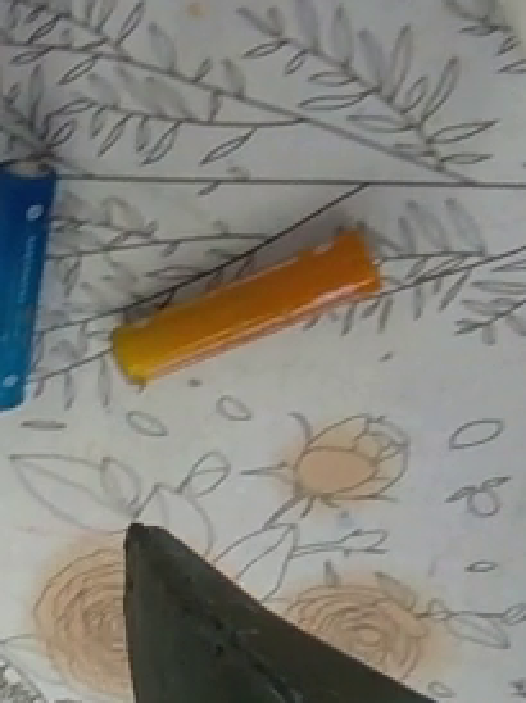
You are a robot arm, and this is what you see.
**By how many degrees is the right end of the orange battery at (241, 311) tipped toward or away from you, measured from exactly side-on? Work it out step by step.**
Ends: right (373, 256); left (117, 363)
Axis, left to right (right, down, forward): [0.91, -0.37, -0.18]
Result: 11° toward

